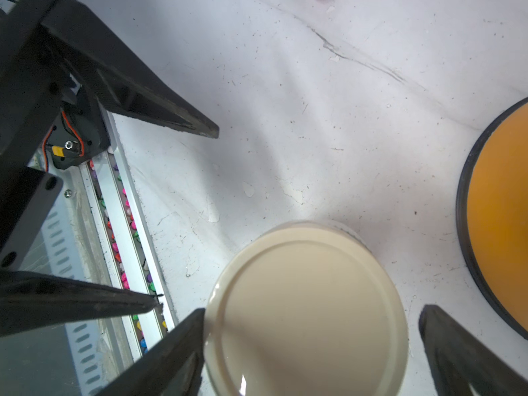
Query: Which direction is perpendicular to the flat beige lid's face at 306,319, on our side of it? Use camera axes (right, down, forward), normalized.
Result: x=-0.29, y=-0.03, z=-0.96
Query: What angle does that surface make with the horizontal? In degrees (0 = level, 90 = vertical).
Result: 4 deg
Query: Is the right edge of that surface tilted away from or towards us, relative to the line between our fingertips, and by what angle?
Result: towards by 4 deg
